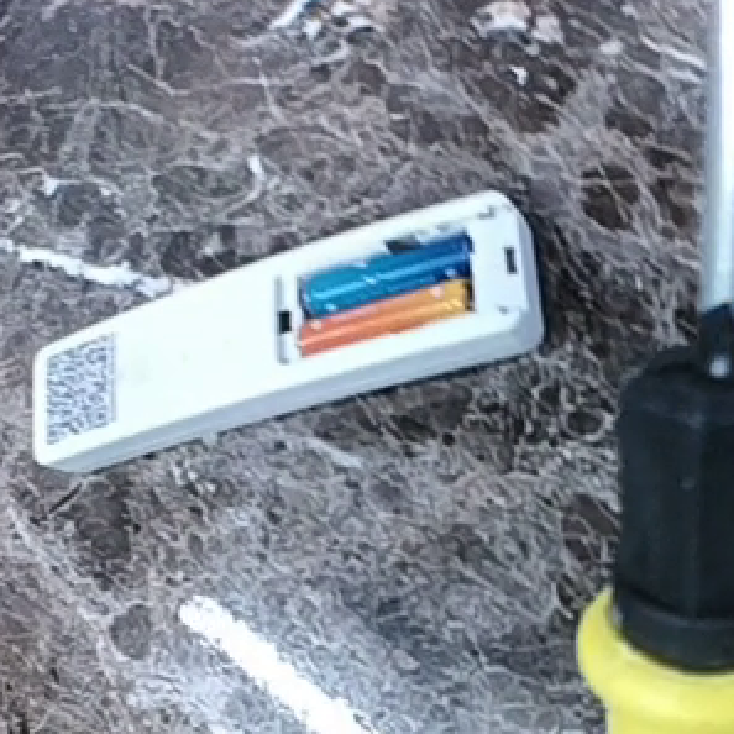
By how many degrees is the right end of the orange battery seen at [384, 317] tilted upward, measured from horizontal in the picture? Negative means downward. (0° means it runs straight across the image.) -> 15
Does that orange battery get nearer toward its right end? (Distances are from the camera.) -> yes
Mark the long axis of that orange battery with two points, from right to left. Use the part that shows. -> [471, 295] and [297, 342]
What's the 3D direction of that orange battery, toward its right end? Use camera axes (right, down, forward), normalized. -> x=0.91, y=-0.23, z=-0.36
